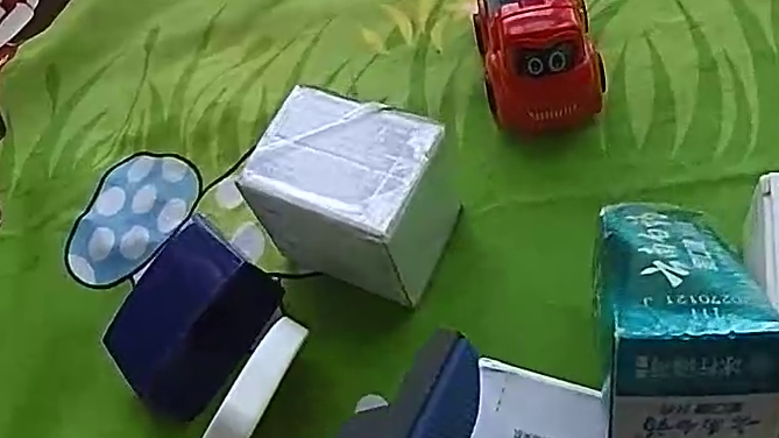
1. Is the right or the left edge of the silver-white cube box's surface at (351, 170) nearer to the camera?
Right.
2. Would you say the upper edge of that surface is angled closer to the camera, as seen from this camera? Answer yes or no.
No.
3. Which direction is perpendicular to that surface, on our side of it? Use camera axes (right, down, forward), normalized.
[-0.21, -0.47, -0.86]
